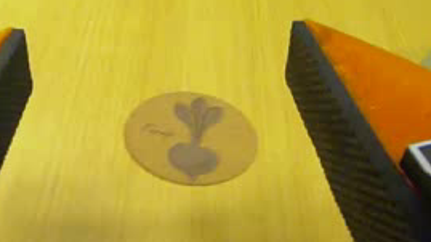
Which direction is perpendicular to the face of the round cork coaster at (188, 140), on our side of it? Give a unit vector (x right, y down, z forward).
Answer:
x=0.31, y=-0.49, z=-0.82
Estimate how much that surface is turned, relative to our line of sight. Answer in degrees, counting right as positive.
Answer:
18
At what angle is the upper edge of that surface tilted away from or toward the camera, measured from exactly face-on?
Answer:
28 degrees away
